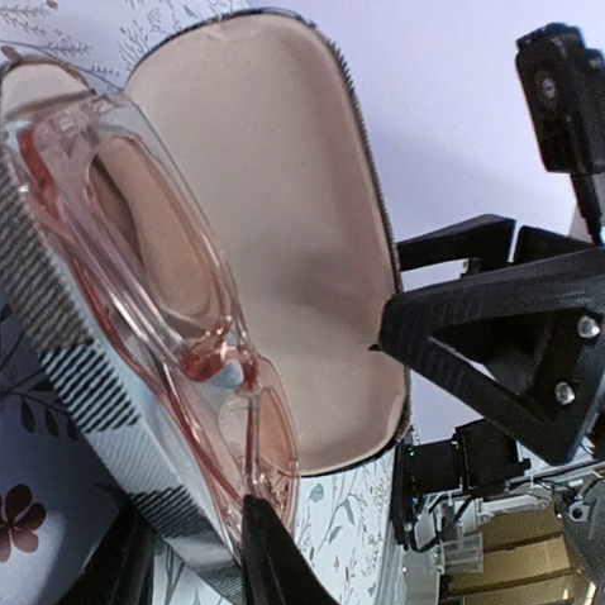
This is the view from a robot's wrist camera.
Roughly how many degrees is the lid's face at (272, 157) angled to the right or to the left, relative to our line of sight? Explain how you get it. Normal (right, down, forward): [0.15, 0.50, -0.85]
Result: To the right by 6 deg.
